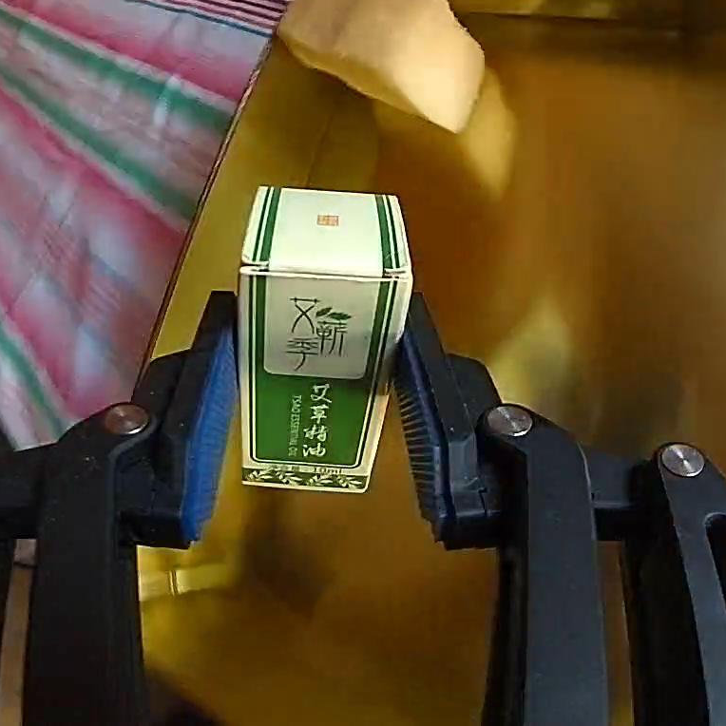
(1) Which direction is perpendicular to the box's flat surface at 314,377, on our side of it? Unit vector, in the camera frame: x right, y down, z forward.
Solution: [-0.03, 0.68, -0.73]
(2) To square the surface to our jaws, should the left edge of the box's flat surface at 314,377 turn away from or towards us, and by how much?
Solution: Turn it towards us by 6 deg.
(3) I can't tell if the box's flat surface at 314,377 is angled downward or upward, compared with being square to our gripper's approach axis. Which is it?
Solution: Downward.
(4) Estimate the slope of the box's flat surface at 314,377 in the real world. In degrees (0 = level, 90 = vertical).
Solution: 53 deg.
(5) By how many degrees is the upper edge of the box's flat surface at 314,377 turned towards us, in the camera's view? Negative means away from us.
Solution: 45
